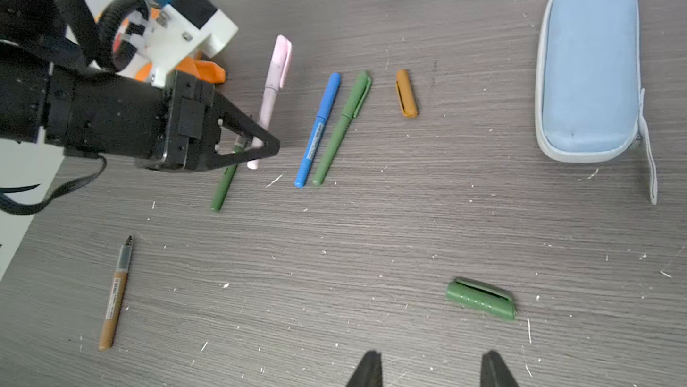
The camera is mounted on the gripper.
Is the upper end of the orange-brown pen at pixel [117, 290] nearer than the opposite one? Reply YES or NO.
NO
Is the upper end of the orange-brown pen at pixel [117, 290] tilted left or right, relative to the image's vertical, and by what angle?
Right by 12 deg
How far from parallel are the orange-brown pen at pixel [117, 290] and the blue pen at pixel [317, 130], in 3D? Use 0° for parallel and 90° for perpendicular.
24 deg
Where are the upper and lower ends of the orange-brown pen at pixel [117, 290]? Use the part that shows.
[129, 235] and [104, 350]
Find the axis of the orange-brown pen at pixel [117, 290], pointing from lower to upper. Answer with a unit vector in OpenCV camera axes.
[-0.05, -0.91, 0.42]
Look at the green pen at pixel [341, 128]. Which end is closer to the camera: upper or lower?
Lower
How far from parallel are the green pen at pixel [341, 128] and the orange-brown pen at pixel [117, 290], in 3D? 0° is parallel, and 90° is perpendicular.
34 deg
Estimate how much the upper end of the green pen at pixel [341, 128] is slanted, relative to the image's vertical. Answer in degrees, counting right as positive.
26
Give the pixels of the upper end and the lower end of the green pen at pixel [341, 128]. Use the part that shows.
[368, 73] and [314, 184]
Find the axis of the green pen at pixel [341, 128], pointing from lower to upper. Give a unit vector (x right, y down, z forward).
[0.43, -0.90, 0.08]
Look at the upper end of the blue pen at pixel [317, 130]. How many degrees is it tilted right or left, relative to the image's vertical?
Right by 19 deg
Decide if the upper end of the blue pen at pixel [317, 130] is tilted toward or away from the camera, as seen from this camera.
Away
